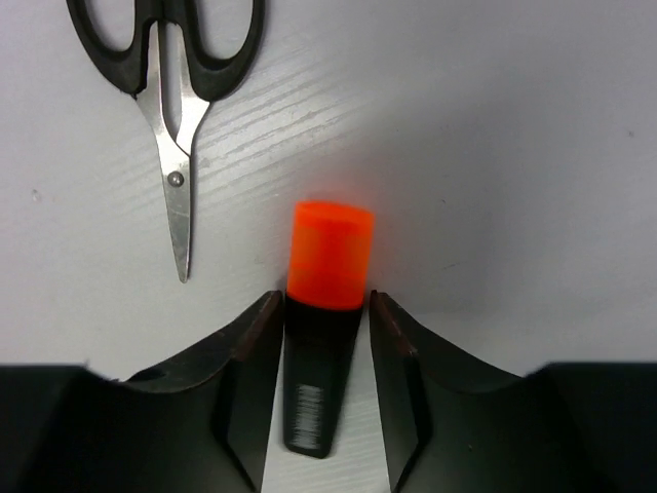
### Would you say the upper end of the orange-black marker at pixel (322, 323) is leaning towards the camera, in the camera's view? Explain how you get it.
Ends: upper (337, 203); lower (305, 456)
Axis, lower to upper (right, down, forward): [0.11, -0.92, -0.37]
Result: yes

